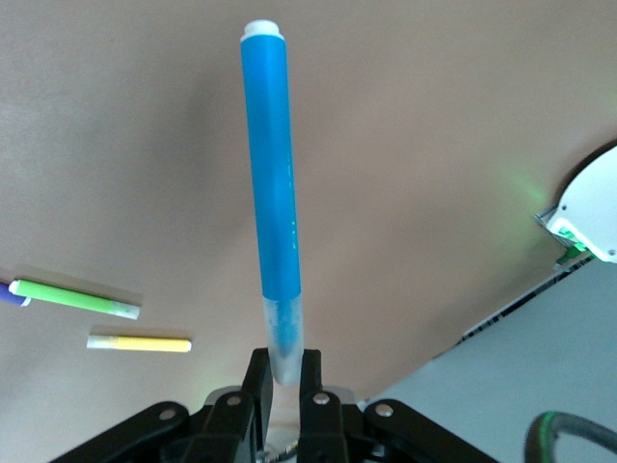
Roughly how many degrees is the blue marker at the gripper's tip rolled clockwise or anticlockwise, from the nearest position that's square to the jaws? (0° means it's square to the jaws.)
3 degrees anticlockwise
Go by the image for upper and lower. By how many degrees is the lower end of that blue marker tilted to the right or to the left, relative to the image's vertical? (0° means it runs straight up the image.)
5 degrees right
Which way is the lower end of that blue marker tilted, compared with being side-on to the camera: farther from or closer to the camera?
farther
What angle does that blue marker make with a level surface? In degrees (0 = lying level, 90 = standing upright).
27 degrees
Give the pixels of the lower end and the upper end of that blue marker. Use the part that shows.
x=291, y=384 and x=259, y=20
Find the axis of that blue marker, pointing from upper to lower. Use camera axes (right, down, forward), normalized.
(0.06, 0.95, 0.30)
